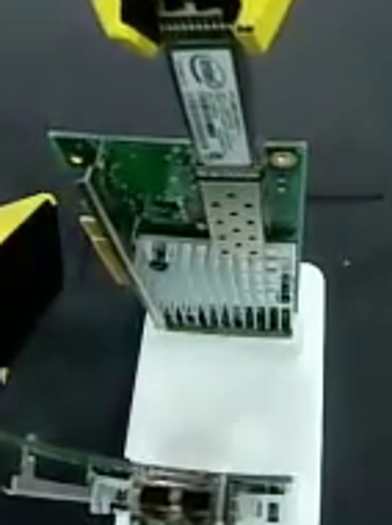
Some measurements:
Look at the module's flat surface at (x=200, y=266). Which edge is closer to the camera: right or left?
the right edge

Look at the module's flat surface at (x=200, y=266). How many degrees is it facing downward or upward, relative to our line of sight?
65 degrees downward

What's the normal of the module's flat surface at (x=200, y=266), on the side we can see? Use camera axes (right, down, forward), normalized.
[-0.13, 0.90, -0.42]

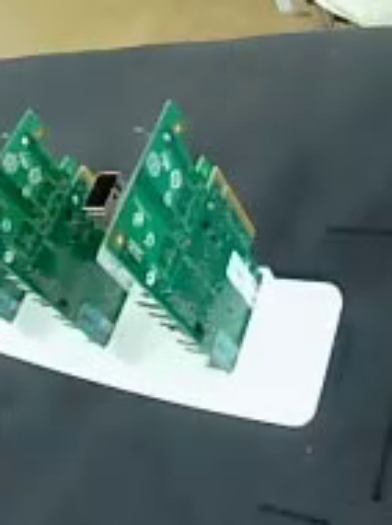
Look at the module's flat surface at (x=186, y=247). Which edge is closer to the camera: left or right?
the left edge

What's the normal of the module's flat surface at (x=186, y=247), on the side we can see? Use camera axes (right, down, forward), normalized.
[0.86, 0.11, -0.51]

